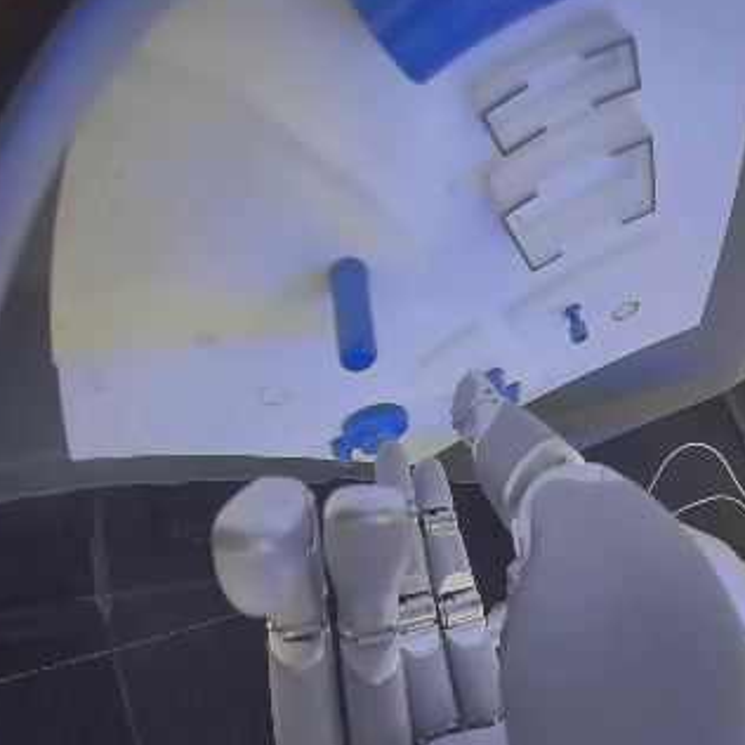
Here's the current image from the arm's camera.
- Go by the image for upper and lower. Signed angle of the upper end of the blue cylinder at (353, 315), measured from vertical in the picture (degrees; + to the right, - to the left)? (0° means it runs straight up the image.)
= -7
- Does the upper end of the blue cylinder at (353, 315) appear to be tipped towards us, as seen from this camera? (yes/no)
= No
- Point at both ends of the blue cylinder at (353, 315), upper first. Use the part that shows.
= (347, 258) and (360, 370)
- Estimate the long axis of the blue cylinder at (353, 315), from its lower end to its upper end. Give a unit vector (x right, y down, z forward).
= (-0.18, -0.84, 0.51)
